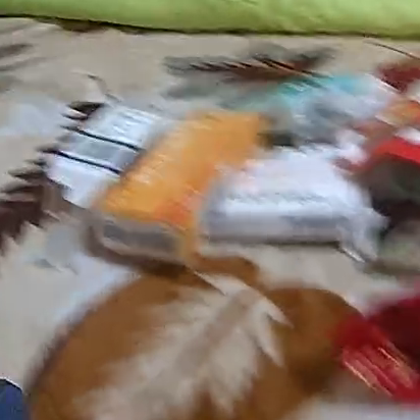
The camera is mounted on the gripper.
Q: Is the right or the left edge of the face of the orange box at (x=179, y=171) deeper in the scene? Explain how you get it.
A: Normal (right, down, forward): x=-0.08, y=-0.82, z=-0.57
Result: the left edge
